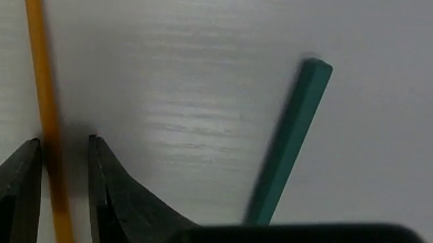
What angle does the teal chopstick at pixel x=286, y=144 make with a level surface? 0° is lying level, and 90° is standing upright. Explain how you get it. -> Ends: upper x=320, y=59; lower x=253, y=226
Axis, lower to upper (right, down, forward): [0.31, -0.91, -0.29]
Up: [0.28, 0.38, -0.88]
Result: 0°
